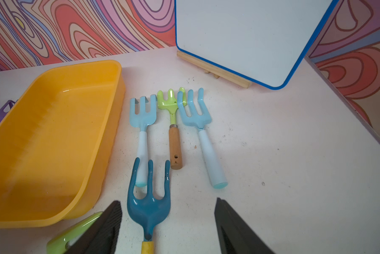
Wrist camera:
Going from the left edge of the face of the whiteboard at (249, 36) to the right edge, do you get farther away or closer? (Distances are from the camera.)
closer
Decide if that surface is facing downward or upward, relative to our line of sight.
down
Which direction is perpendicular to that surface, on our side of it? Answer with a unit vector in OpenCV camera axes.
(-0.67, 0.55, -0.50)
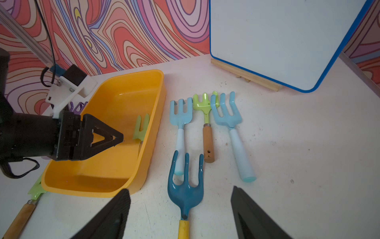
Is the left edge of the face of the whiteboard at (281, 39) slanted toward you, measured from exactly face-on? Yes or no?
no
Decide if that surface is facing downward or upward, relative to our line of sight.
down
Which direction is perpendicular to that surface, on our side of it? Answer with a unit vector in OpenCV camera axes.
(-0.78, 0.52, -0.34)
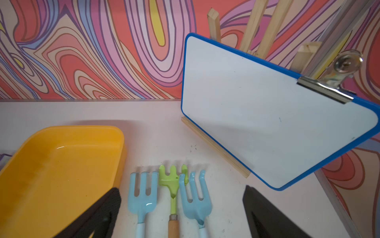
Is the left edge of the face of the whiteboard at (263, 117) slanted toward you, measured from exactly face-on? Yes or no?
no
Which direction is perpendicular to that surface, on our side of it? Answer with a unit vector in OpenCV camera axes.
(-0.70, 0.46, -0.54)
